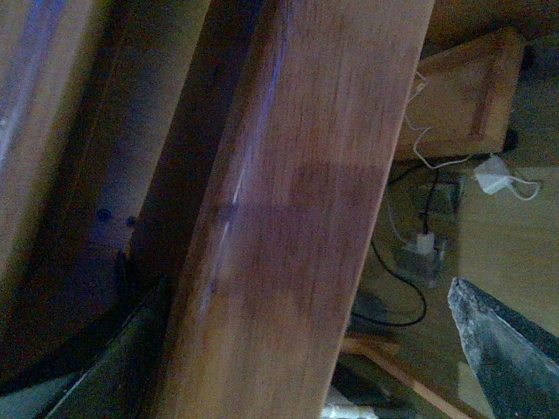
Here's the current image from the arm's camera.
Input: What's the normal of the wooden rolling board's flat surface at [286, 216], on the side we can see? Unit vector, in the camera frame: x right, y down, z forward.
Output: [0.33, 0.06, -0.94]
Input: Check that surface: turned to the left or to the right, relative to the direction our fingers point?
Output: right
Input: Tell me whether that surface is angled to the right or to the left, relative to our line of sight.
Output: right
